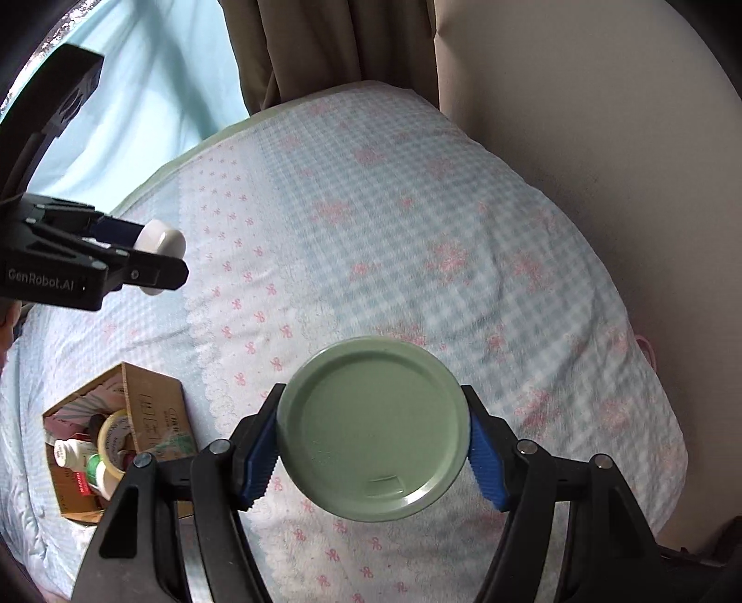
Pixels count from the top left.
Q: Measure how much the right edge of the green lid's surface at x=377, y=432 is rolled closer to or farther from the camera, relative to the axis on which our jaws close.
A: 4 degrees closer to the camera
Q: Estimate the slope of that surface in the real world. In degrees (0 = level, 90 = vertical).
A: 7 degrees
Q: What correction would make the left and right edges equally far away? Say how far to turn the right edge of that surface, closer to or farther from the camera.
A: turn it 3 degrees farther from the camera
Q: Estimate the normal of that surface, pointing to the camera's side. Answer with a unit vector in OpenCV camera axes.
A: x=-0.07, y=-0.29, z=-0.96
